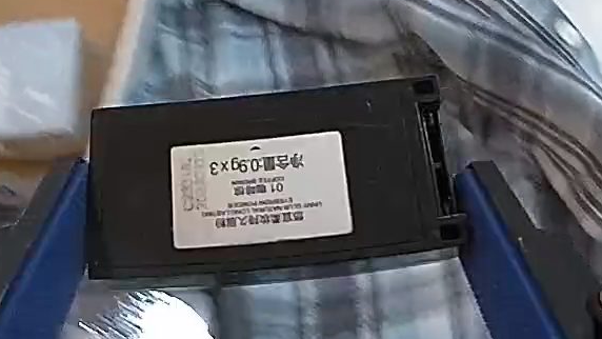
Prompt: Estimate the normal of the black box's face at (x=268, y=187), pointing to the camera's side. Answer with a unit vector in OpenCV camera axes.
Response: (-0.04, -0.26, -0.96)

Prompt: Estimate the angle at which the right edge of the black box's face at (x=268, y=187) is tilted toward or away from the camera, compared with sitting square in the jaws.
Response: toward by 5 degrees

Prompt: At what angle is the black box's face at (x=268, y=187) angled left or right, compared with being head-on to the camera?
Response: left by 5 degrees

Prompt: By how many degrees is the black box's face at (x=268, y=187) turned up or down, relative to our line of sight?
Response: up by 14 degrees

